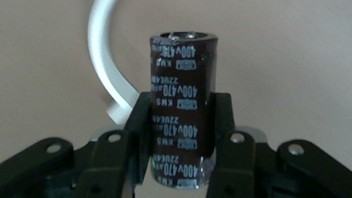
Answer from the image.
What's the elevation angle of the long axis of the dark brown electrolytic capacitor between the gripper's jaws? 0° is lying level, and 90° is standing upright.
9°
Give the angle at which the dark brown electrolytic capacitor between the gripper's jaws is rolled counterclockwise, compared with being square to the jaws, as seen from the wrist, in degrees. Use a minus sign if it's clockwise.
-3
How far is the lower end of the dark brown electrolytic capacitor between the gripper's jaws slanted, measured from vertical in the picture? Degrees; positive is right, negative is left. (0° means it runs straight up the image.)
-2
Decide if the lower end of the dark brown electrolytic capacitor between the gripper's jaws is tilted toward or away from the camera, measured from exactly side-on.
away
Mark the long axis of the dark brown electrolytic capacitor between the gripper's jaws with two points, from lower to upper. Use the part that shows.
(179, 189) and (184, 31)
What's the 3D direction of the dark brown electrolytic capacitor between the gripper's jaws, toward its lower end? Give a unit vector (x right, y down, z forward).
[-0.02, 0.95, 0.32]
